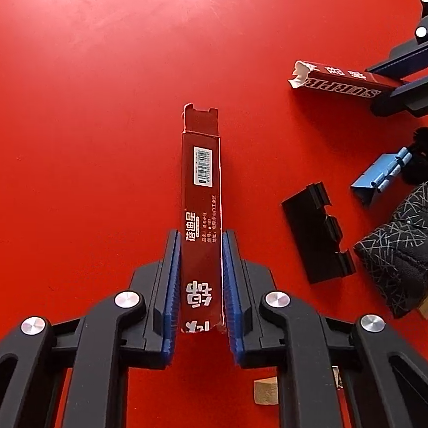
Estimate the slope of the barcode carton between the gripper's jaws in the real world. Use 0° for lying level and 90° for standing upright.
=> 1 degree
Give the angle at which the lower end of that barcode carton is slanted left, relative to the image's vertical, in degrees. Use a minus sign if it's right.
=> 0
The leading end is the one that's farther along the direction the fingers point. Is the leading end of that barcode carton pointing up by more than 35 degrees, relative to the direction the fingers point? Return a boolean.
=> True
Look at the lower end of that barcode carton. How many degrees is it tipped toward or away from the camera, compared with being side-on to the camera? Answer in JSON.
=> {"direction": "toward", "degrees": 12}
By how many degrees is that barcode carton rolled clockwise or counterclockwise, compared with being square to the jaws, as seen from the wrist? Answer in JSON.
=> {"direction": "none", "degrees": 0}
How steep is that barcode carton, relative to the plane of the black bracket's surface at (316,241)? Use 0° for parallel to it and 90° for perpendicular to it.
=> 17 degrees
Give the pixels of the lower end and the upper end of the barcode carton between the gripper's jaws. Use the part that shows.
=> (201,333) and (201,103)
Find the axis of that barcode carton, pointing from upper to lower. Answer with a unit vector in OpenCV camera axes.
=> x=0.01, y=0.98, z=-0.20
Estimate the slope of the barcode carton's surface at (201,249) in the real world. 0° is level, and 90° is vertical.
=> 17 degrees
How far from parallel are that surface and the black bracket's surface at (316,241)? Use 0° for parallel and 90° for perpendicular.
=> 88 degrees
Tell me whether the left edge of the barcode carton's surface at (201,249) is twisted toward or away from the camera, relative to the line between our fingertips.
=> Toward
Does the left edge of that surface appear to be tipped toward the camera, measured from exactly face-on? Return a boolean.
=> True
